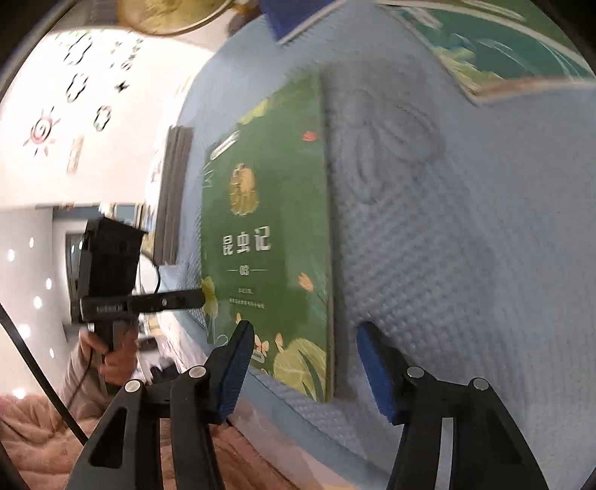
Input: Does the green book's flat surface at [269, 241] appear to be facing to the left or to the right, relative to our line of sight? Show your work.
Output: Normal (right, down, forward): [-0.67, -0.07, -0.74]
Result: To the left.
